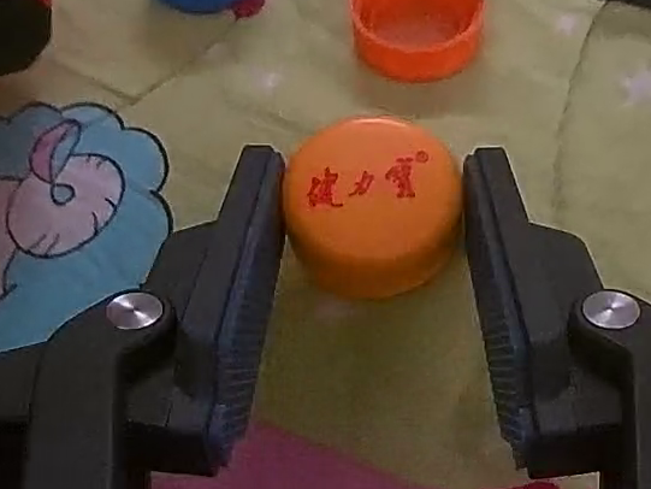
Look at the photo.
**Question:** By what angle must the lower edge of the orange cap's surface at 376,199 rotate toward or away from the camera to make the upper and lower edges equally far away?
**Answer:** Turn it away from the camera by 27°.

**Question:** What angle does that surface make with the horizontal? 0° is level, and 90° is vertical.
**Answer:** 2°.

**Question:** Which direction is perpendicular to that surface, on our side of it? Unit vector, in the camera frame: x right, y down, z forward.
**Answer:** [-0.02, -0.40, -0.91]

